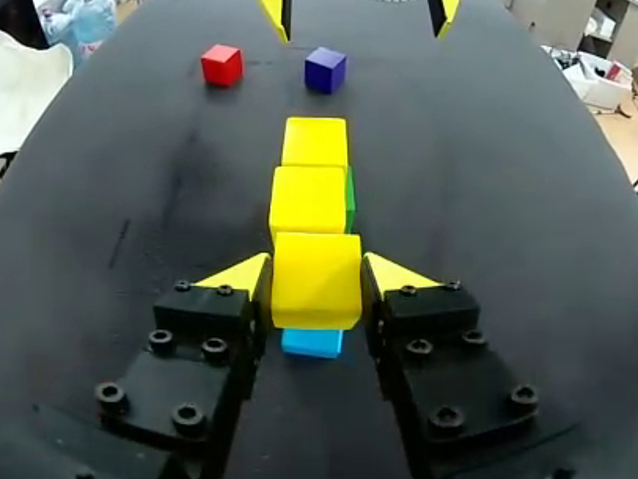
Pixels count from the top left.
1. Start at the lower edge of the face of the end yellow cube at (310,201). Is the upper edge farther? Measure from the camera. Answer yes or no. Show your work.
Normal (right, down, forward): (0.02, -0.40, -0.91)
Result: yes
